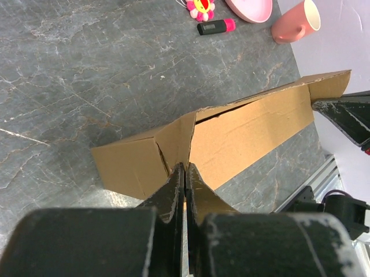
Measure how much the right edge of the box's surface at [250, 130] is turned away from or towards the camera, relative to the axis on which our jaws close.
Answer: 39 degrees away from the camera
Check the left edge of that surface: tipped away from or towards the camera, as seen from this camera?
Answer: towards the camera
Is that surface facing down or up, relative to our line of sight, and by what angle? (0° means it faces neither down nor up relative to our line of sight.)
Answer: 3 degrees up
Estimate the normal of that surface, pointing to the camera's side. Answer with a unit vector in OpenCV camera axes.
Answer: [0.62, -0.01, -0.78]
